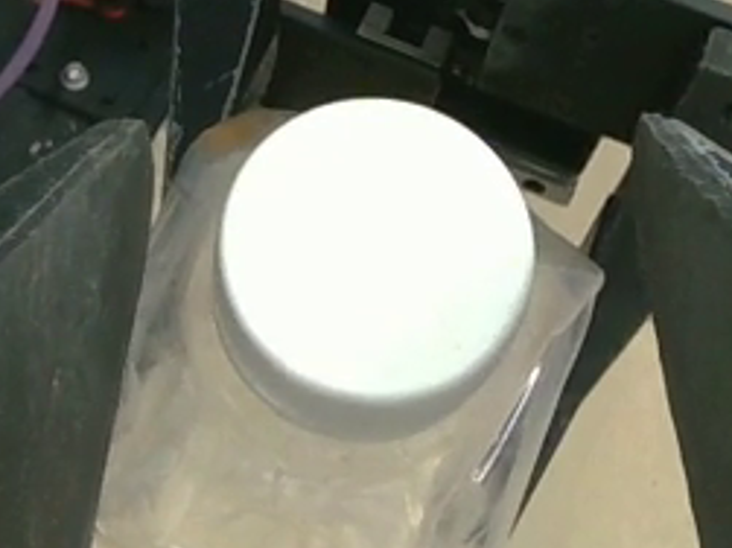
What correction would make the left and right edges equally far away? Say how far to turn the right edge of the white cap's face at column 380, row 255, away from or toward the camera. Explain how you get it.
Normal (right, down, forward): x=0.02, y=-0.26, z=-0.97
Result: Turn it toward the camera by 2°.

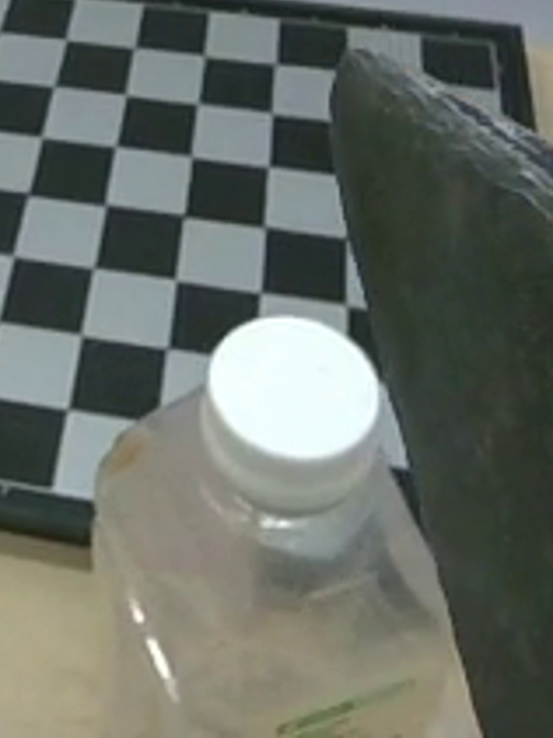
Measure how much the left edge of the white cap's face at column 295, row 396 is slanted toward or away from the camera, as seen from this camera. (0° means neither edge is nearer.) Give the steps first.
Normal (right, down, forward): x=0.10, y=-0.55, z=-0.83
Result: Toward by 7°.

